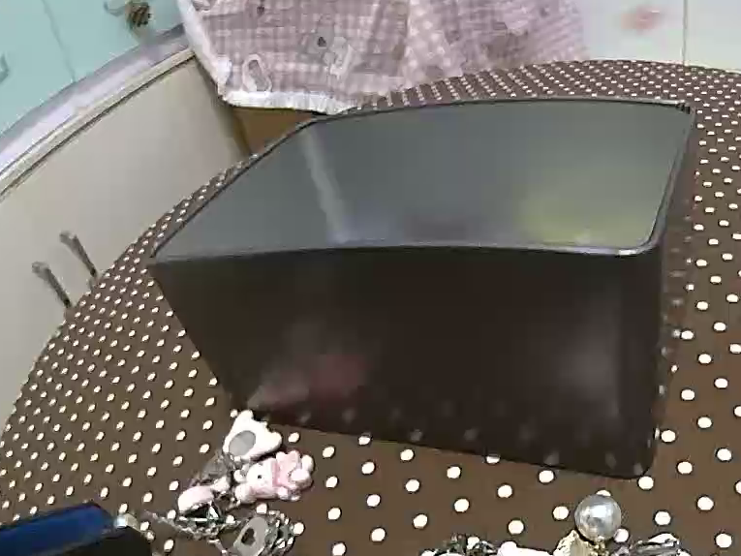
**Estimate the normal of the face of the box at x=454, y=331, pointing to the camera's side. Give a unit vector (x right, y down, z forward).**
[-0.45, 0.59, -0.68]

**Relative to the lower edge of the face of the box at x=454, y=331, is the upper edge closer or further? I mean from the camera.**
Closer

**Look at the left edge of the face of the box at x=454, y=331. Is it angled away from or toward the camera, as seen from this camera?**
Away

